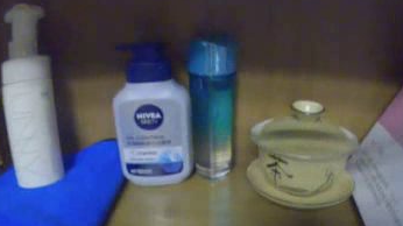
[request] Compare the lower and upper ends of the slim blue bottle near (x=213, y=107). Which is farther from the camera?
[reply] Lower
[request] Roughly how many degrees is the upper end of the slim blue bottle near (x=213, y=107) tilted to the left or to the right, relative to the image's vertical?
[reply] Left by 1 degree
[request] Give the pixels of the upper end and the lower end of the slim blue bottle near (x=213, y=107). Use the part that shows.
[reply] (x=212, y=36) and (x=214, y=178)
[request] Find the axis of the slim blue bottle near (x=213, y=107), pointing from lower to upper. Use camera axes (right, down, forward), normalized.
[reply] (-0.04, -0.92, -0.38)
